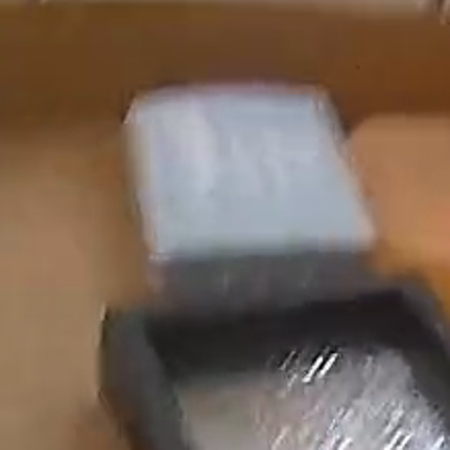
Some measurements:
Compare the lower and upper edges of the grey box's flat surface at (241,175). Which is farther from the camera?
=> upper
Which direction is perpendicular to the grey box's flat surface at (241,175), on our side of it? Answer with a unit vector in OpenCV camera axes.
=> (0.06, -0.79, -0.61)
